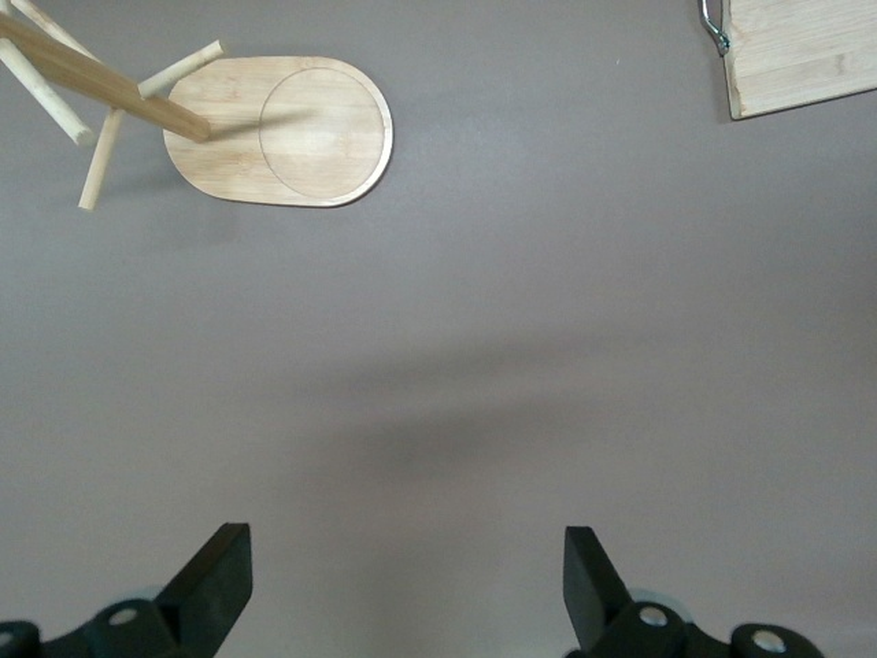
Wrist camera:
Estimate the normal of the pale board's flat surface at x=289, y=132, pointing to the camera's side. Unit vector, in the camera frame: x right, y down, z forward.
[0.00, 0.17, -0.99]

